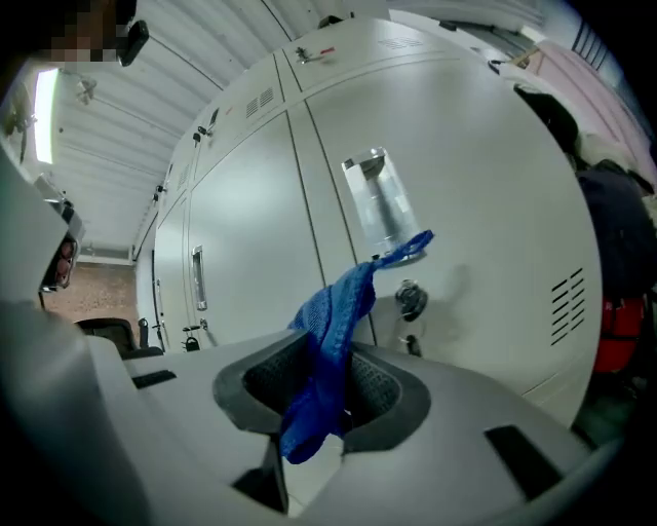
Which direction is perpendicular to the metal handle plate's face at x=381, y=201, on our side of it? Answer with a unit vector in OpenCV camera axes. x=-0.35, y=-0.03, z=-0.94
